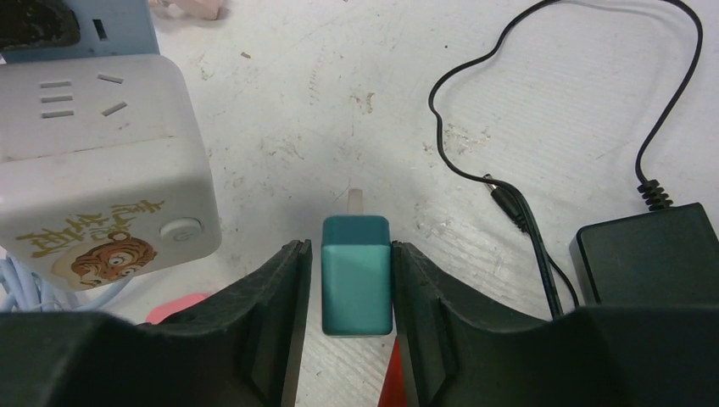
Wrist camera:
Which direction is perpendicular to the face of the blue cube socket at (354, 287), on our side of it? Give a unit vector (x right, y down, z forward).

[0.15, -0.34, -0.93]

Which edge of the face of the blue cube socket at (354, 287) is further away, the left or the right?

Right.

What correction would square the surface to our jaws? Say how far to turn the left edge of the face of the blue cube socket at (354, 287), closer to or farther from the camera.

Turn it 8° farther from the camera.

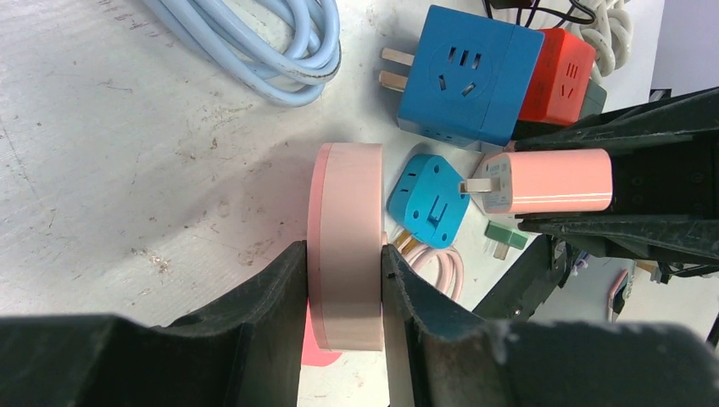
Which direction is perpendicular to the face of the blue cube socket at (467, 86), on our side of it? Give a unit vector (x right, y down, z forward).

[-0.13, 0.06, -0.99]

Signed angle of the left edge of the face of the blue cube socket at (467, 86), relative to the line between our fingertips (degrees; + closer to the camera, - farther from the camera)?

-7

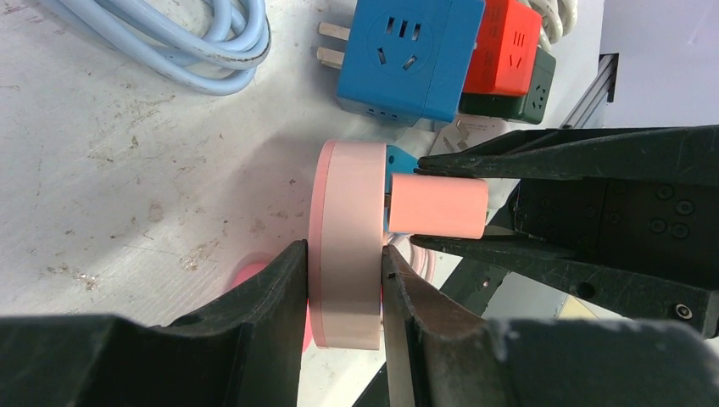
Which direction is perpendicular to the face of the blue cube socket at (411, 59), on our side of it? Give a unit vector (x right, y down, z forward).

[-0.04, 0.12, -0.99]

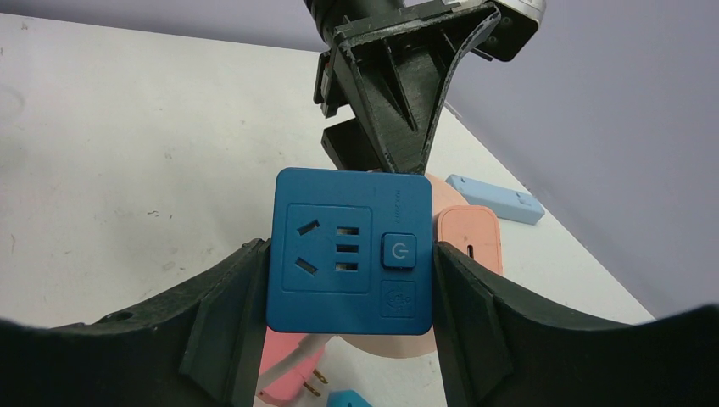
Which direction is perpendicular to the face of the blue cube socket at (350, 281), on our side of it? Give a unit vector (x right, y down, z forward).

[0.10, -0.12, -0.99]

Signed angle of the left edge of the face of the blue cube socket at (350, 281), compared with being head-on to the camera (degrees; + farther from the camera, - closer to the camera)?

-4

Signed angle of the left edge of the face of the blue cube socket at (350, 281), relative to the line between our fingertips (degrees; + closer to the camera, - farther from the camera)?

5

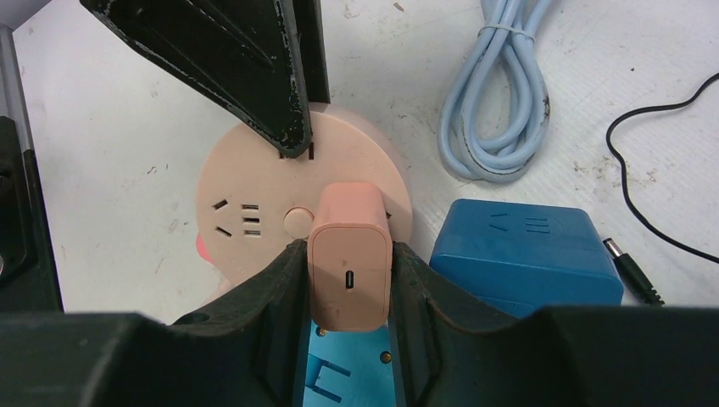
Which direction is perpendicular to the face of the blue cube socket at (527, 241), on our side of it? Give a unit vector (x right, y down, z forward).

[-0.05, -0.93, -0.37]

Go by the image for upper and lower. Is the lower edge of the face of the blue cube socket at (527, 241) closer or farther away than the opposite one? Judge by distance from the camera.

Closer.

